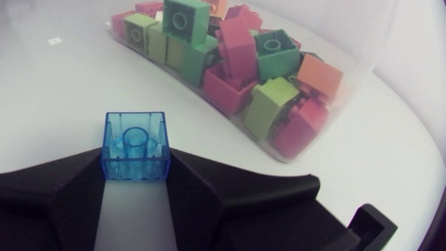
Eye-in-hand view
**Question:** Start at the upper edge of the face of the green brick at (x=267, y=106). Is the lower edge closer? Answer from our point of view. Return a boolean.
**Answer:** False

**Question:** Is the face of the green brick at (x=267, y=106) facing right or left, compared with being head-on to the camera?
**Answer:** Left.

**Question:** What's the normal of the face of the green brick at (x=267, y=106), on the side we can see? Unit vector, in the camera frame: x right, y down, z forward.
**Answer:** [-0.62, 0.47, -0.62]

